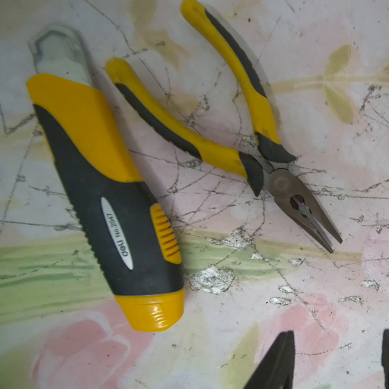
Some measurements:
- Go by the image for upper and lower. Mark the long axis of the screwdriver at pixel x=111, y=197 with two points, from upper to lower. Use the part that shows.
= x=41, y=22 and x=164, y=329
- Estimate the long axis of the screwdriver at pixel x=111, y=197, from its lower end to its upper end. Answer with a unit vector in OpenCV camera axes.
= x=-0.30, y=-0.95, z=0.10
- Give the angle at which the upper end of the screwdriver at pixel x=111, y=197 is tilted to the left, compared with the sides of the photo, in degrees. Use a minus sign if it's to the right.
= 22
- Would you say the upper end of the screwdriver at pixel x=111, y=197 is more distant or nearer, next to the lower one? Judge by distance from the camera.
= More distant.
